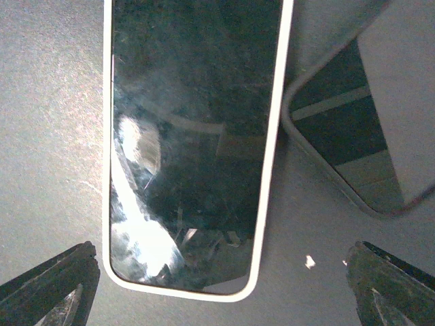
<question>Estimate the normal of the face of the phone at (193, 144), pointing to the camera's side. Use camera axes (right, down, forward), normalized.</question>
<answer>[-0.08, 0.19, -0.98]</answer>
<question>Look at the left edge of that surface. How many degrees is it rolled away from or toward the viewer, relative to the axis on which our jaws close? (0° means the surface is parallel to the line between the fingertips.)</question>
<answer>Away from the viewer by 4 deg</answer>
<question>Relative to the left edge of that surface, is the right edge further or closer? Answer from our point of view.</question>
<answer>Closer</answer>
